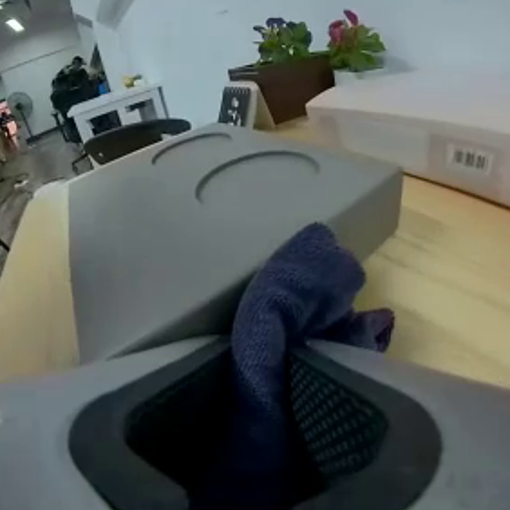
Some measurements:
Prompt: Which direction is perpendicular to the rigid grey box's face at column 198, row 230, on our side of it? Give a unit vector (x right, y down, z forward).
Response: (-0.21, -0.72, -0.66)

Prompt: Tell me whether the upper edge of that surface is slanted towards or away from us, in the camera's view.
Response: Away from us.

